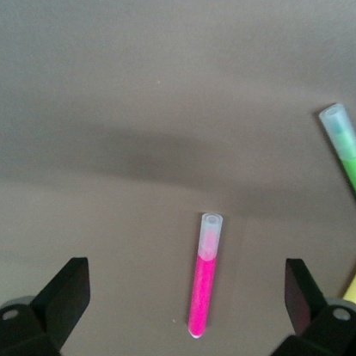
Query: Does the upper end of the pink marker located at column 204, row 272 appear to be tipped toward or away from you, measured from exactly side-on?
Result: Toward.
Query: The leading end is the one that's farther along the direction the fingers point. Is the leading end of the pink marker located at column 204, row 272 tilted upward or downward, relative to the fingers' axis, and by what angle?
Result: 70° down.
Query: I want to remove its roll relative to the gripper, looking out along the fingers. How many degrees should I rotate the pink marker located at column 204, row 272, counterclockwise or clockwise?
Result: Turn it 8° CCW.
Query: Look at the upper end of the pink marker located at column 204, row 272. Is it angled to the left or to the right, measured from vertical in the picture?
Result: Right.
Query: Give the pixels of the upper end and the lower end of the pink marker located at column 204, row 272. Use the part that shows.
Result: column 213, row 213 and column 195, row 337
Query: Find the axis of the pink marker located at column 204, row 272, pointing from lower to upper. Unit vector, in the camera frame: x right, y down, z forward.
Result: (0.07, -0.87, -0.50)
